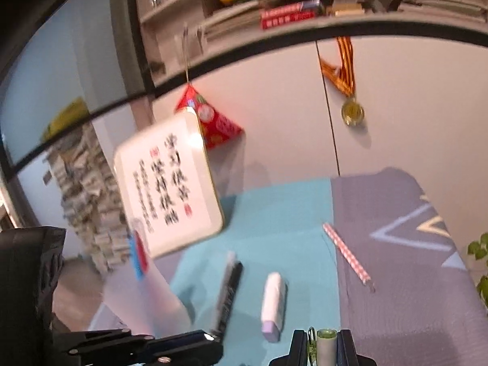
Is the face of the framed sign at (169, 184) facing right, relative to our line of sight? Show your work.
Normal (right, down, forward): (-0.16, -0.06, -0.99)
Result: No

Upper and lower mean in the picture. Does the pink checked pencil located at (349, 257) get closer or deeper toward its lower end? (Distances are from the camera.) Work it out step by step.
Ends: lower (374, 291); upper (324, 223)
Axis, upper to lower (right, down, forward): (0.13, 0.36, -0.92)
Result: Closer

